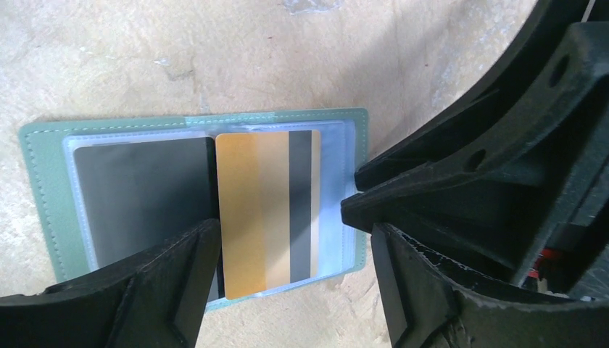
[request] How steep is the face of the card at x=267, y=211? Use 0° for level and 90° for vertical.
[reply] 3°
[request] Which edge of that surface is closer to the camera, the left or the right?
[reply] the left edge
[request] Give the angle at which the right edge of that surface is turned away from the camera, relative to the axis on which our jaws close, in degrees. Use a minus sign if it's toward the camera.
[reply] 28
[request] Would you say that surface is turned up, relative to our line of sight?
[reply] no
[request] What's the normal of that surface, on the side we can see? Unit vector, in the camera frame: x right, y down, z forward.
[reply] (0.46, 0.21, -0.86)
